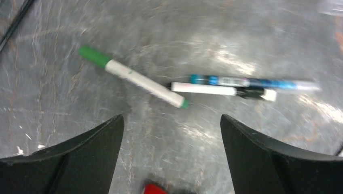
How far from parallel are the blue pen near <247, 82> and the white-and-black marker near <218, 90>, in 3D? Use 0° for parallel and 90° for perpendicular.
2°

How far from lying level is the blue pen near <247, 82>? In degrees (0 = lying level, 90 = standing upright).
0°

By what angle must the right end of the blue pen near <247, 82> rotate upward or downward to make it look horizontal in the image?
turn it 4° upward

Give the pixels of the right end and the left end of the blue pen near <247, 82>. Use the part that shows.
<321, 87> and <190, 79>

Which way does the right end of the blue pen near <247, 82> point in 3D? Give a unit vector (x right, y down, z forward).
[1.00, 0.05, 0.04]

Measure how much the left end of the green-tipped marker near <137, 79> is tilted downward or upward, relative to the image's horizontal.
28° upward

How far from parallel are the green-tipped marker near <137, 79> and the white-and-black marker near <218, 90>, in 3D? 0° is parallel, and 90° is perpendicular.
24°

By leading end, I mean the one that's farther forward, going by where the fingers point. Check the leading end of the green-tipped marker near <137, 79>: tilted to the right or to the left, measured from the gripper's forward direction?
to the left

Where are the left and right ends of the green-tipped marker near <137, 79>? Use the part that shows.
<79, 48> and <187, 106>

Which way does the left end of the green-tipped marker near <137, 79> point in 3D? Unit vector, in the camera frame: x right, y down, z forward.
[-0.87, -0.47, -0.13]

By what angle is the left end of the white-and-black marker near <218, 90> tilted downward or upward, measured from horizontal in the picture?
5° upward

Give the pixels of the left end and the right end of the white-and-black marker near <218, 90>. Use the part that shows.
<167, 85> and <276, 95>

